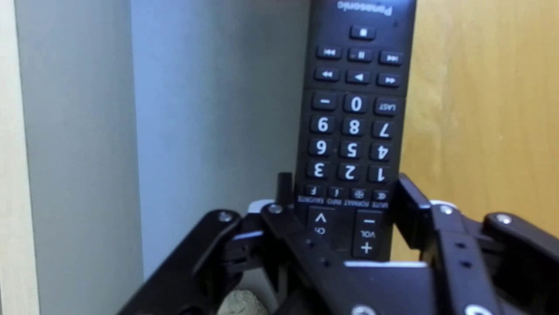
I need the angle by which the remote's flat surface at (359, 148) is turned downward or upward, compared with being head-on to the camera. 0°
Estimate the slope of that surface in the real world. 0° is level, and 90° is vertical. 6°
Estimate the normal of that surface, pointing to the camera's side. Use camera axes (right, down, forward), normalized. [0.02, 0.02, -1.00]
